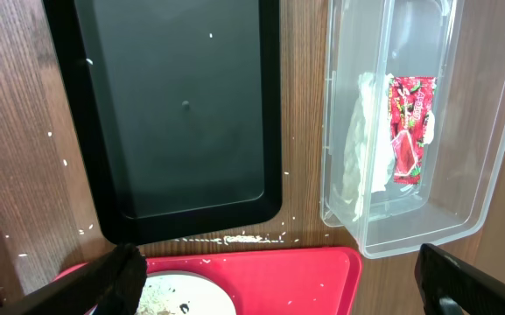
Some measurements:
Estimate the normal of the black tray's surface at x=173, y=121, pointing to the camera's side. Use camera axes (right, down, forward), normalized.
[0.23, 0.30, -0.93]
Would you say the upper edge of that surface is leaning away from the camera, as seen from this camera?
no
